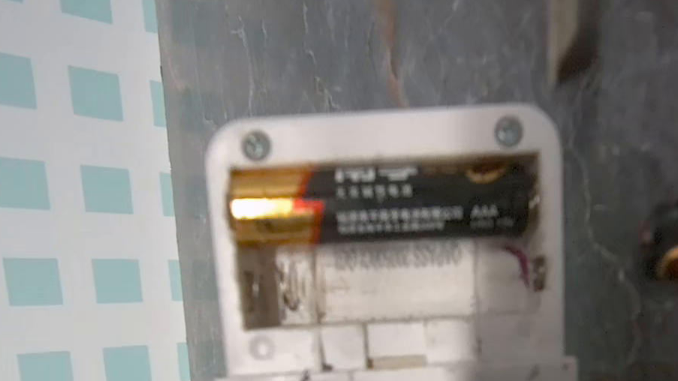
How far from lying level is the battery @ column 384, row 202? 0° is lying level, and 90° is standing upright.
56°
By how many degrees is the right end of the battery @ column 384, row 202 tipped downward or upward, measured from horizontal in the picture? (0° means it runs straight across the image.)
4° upward
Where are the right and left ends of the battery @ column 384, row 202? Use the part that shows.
column 538, row 192 and column 227, row 212
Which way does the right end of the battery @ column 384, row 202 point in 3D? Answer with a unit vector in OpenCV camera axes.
x=0.99, y=-0.08, z=-0.10
